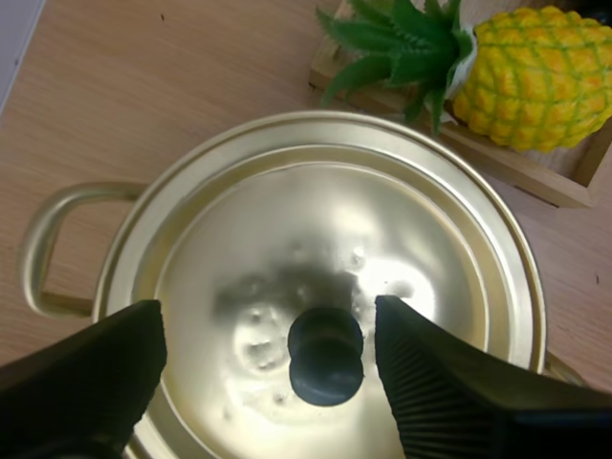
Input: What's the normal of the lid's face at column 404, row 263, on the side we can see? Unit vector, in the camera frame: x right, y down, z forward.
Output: [0.03, 0.09, -1.00]
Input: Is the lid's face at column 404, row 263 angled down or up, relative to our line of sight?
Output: down
